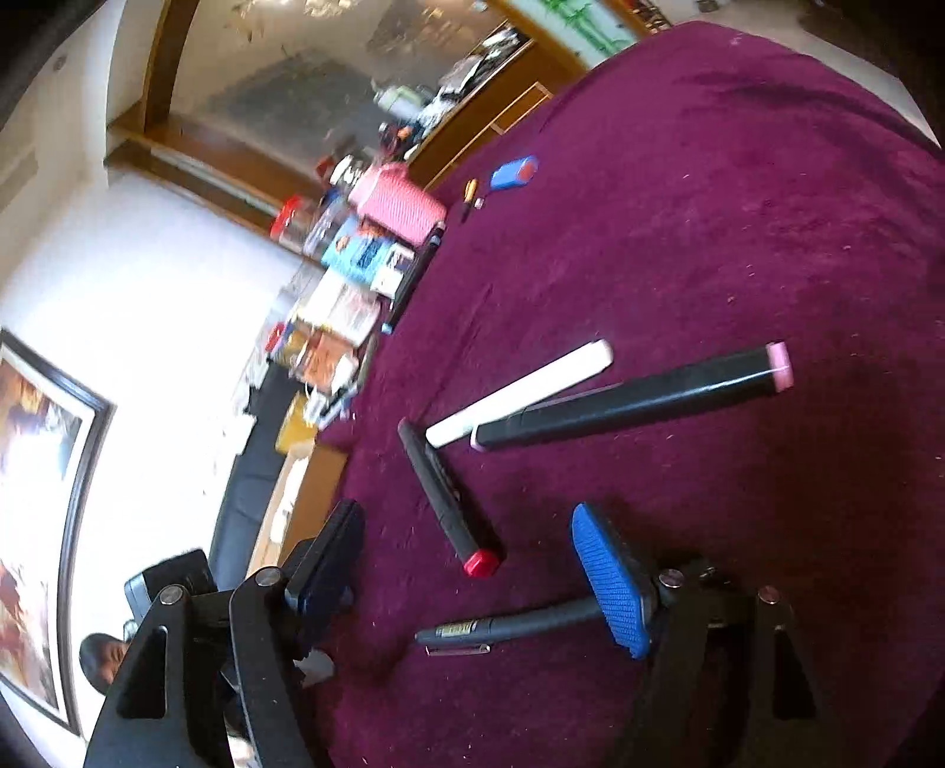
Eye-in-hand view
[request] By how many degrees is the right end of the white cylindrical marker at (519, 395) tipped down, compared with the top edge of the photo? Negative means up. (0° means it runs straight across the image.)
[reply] -26
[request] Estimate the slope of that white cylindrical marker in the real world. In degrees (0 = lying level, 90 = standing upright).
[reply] 1°
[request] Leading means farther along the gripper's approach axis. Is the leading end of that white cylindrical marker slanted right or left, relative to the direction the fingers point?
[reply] left
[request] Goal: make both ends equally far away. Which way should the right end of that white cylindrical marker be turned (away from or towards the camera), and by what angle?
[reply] turn it 40° away from the camera
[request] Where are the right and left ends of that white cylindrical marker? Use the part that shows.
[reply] (612, 349) and (427, 439)
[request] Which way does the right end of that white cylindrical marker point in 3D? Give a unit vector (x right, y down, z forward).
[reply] x=0.64, y=-0.37, z=-0.68
